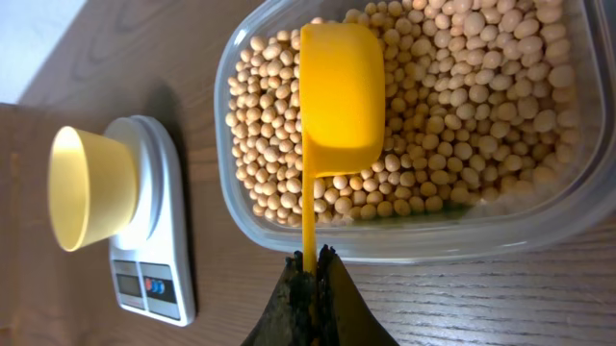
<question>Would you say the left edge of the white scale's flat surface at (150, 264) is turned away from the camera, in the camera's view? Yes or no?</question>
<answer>Yes</answer>
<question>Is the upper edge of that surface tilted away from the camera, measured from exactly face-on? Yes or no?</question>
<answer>No</answer>
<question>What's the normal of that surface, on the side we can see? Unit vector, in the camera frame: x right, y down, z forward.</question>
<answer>x=-0.59, y=0.11, z=-0.80</answer>
